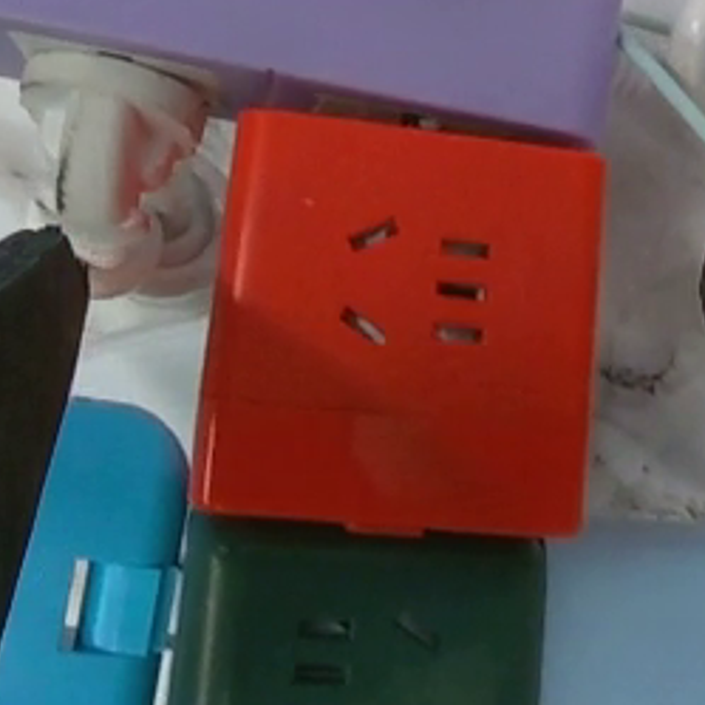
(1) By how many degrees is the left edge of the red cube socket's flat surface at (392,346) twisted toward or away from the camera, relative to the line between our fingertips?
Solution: 9° toward
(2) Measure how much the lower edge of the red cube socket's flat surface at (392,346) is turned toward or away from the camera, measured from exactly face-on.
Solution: 2° away
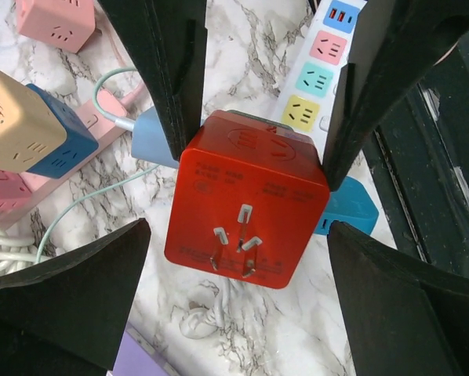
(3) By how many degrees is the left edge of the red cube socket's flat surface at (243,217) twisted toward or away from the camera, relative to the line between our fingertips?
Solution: 3° away
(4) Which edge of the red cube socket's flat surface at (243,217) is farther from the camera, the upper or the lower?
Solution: Lower
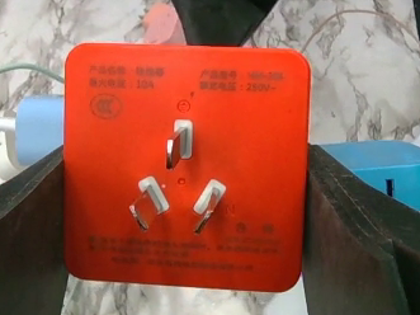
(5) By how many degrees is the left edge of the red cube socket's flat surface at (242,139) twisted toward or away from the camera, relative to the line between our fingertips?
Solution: 4° away
